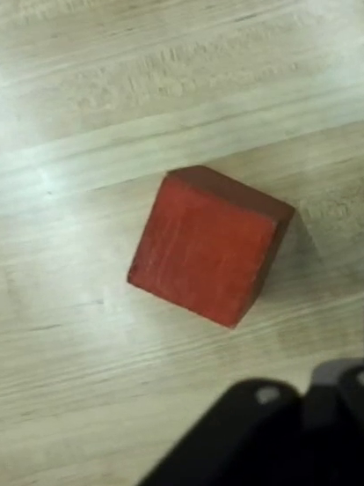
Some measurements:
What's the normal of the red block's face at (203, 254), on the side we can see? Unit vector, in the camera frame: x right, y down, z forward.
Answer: (-0.35, 0.18, -0.92)
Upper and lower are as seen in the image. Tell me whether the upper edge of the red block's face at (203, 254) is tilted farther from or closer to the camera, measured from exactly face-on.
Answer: closer
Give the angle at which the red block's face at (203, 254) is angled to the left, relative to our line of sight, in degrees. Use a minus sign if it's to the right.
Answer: 19
